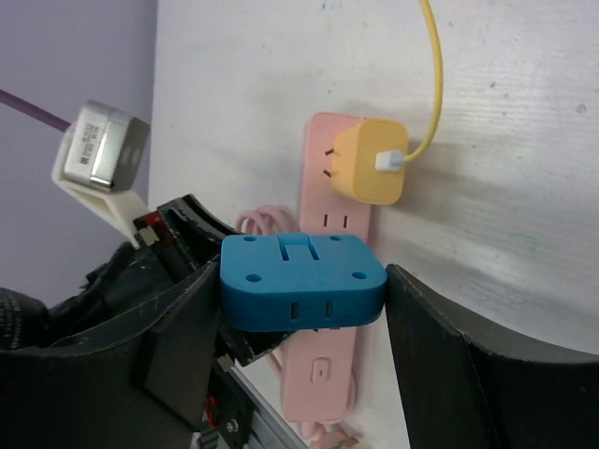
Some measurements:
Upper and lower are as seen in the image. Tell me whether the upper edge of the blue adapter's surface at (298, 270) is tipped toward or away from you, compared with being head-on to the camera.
away
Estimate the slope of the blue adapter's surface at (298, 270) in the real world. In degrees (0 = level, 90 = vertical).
81 degrees
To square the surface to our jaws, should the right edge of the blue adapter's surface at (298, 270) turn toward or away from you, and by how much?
turn it 4 degrees toward me
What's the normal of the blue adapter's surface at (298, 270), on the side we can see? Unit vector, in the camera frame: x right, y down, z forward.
(0.05, -0.93, -0.37)
